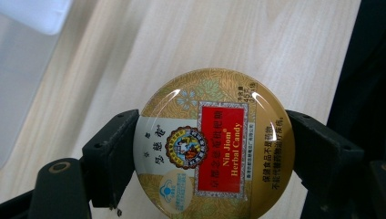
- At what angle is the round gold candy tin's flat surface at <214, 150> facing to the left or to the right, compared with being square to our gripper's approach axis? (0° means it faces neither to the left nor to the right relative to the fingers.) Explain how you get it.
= Normal (right, down, forward): x=-0.04, y=-0.02, z=-1.00
Fingers: x=0.00, y=-0.30, z=0.95
Result: 2° left
